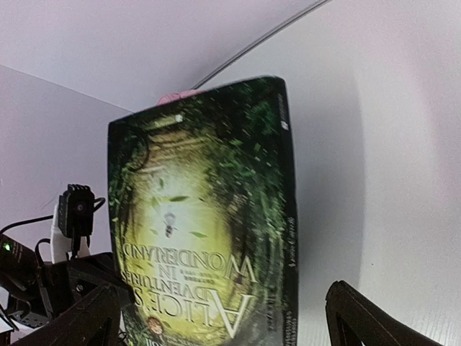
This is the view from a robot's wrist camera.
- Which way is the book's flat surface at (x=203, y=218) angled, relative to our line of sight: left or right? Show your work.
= Normal (right, down, forward): (-0.42, -0.06, -0.90)
Result: left
